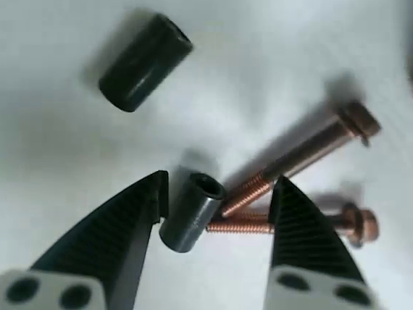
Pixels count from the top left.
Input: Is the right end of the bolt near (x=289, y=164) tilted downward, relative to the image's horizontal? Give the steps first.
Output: Ends: right (x=368, y=111); left (x=219, y=212)
Result: no
